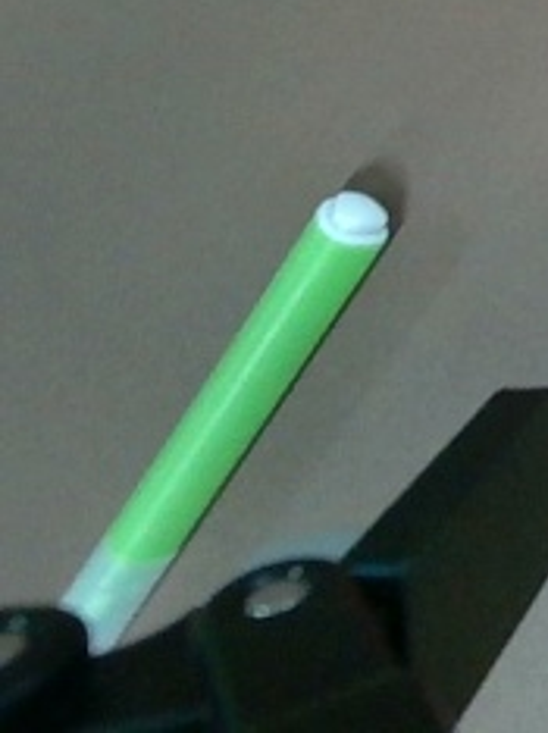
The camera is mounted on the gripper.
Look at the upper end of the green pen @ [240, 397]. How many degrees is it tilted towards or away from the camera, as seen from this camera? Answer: towards the camera by 44°
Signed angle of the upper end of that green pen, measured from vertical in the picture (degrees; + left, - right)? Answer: -34
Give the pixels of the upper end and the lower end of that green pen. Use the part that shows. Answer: [372, 196] and [74, 643]
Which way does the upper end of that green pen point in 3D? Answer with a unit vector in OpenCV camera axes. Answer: [0.36, -0.66, -0.66]
